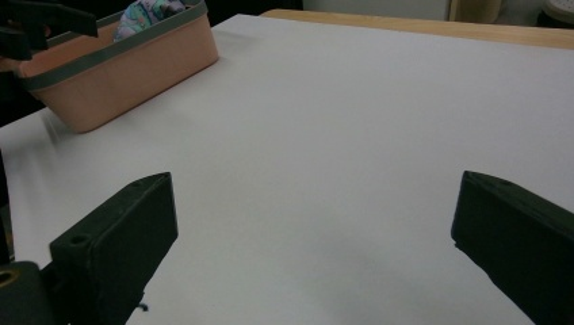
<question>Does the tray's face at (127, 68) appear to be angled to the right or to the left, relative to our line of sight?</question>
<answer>Right.</answer>
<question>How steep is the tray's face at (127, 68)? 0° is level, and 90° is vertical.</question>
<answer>85 degrees.</answer>
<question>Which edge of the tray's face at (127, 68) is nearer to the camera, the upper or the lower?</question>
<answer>Upper.</answer>
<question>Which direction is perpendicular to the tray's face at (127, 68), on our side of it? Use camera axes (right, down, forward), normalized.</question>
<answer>x=0.67, y=0.45, z=-0.59</answer>
